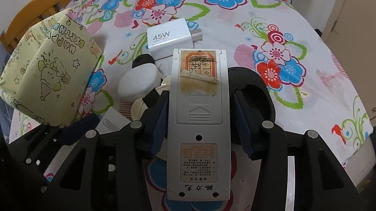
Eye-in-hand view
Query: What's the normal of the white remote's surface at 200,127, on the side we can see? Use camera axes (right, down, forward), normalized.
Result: x=-0.08, y=-0.22, z=-0.97
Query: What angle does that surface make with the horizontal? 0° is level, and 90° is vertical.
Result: 11°
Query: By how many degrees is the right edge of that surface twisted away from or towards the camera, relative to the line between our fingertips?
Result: 0°
